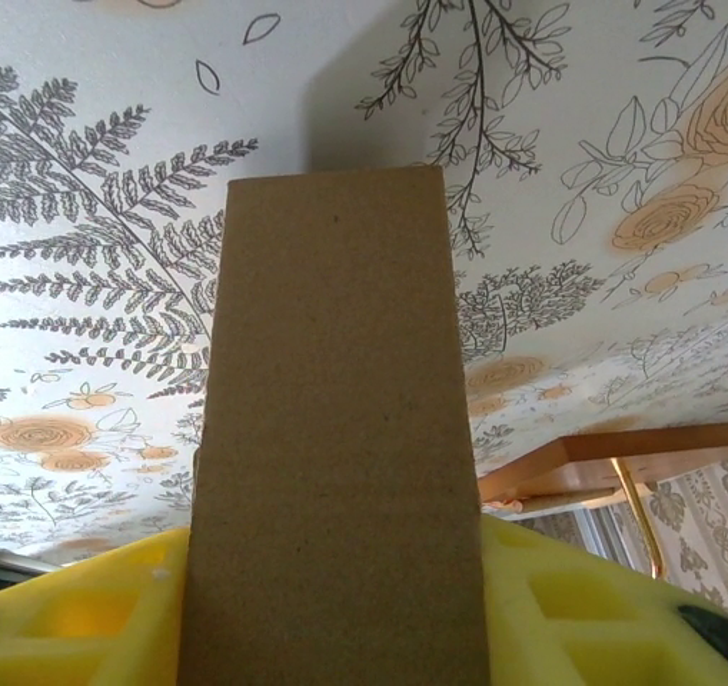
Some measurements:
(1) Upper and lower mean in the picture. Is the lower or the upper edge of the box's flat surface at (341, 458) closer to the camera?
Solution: lower
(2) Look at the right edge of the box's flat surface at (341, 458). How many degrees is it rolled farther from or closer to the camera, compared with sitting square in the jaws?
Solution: closer by 3 degrees
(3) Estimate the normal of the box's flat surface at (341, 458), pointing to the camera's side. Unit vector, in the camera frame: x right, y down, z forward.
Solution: x=0.01, y=-0.34, z=-0.94
